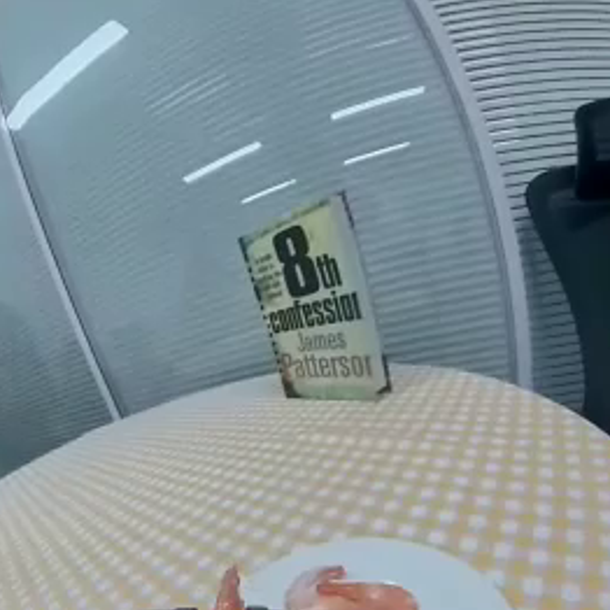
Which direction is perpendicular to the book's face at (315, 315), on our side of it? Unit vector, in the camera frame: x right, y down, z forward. (-0.64, 0.21, -0.74)
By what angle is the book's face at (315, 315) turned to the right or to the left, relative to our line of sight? left by 40°
